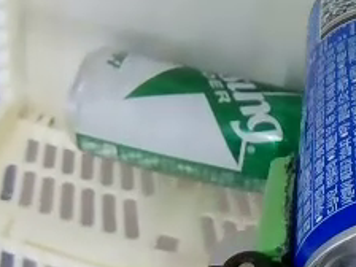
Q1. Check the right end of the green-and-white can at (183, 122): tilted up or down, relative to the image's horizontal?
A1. down

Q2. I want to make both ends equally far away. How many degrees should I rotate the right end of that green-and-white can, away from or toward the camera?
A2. turn it 10 degrees away from the camera

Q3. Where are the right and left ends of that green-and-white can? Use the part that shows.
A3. (297, 147) and (70, 93)

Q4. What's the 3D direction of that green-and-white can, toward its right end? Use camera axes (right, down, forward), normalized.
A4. [0.96, 0.22, -0.17]

